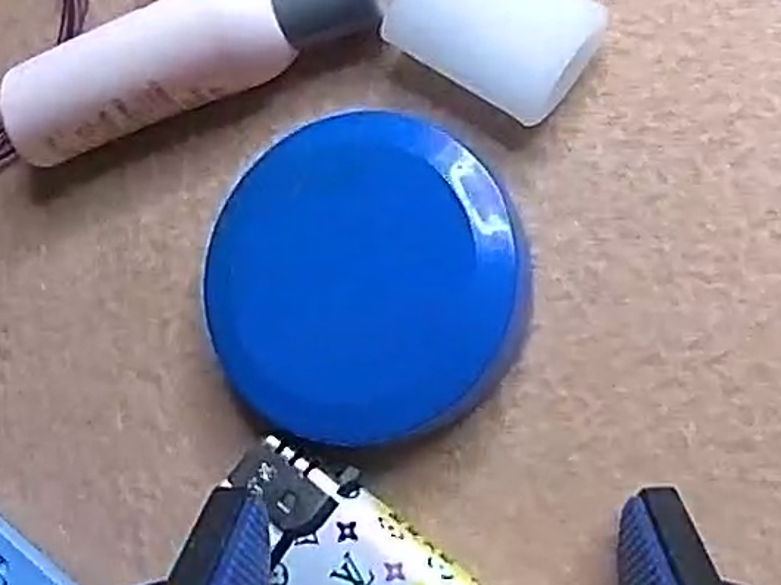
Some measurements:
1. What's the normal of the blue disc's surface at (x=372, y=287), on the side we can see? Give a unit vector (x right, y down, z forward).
[-0.34, -0.10, -0.94]
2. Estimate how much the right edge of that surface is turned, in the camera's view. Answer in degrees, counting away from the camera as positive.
-21
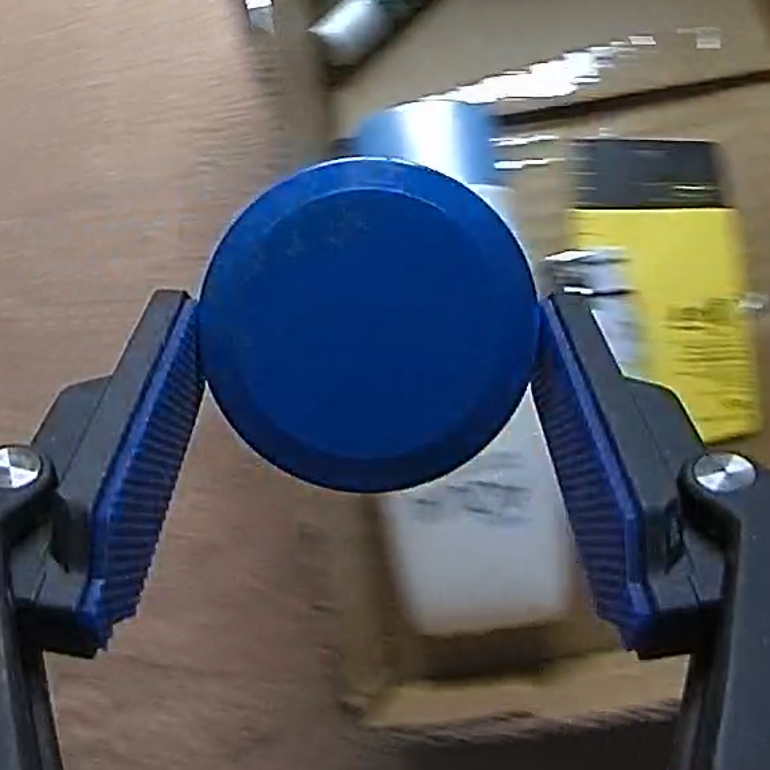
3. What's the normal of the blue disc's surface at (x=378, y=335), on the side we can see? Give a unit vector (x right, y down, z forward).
[-0.02, 0.11, -0.99]
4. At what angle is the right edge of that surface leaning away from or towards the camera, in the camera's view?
towards the camera by 2°
